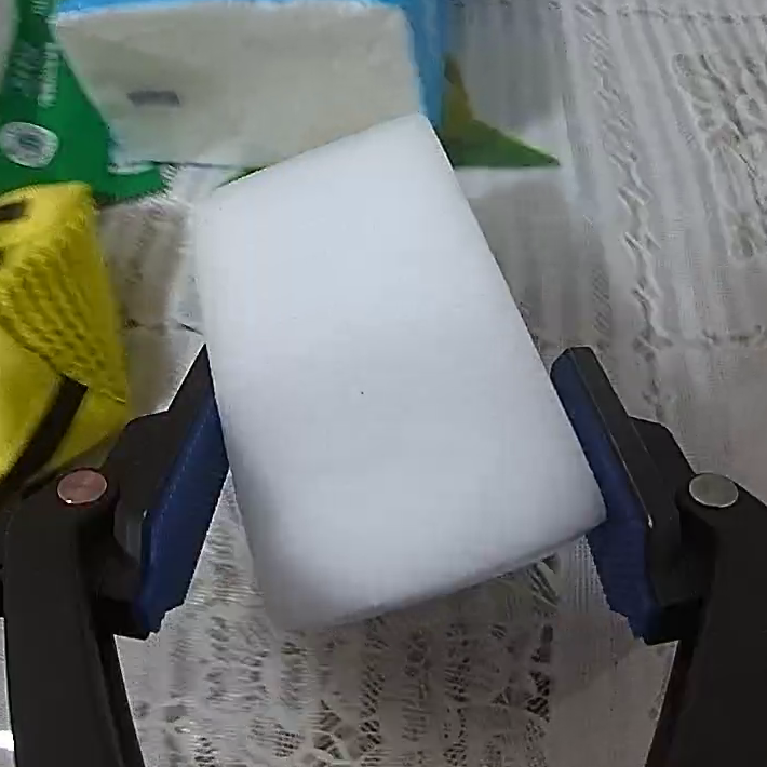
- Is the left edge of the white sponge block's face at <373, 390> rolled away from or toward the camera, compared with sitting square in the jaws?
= Away
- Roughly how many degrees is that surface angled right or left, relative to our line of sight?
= 11 deg left
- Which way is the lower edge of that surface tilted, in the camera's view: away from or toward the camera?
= Toward
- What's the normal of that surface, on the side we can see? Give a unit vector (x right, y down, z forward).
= (-0.17, -0.34, -0.92)
